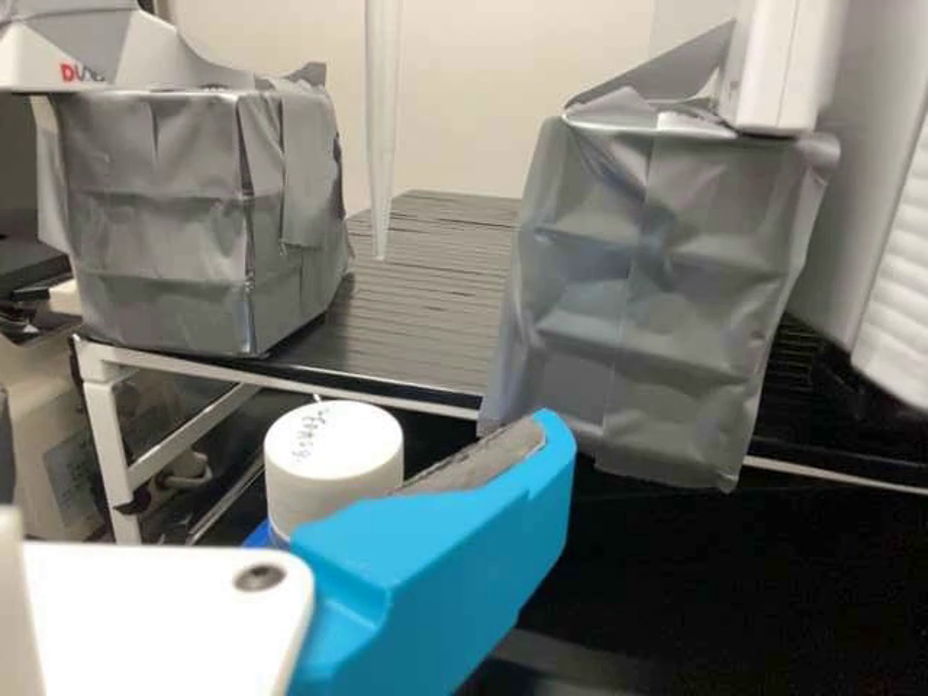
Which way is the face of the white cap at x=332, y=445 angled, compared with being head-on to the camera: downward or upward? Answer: up
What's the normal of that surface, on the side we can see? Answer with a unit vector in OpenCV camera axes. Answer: x=0.08, y=-0.87, z=-0.49
